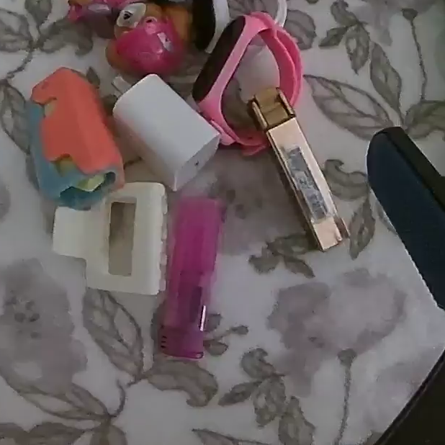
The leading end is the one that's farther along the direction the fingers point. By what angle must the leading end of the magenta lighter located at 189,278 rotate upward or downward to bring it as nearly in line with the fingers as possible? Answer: turn it down by 44 deg
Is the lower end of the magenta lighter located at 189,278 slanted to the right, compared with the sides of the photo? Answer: no
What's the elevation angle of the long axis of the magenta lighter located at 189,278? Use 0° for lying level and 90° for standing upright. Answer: 1 deg
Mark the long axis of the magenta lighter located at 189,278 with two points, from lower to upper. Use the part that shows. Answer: 176,358 and 202,195
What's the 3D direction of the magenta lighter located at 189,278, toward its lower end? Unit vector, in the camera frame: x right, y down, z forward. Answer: [-0.12, 0.99, -0.06]
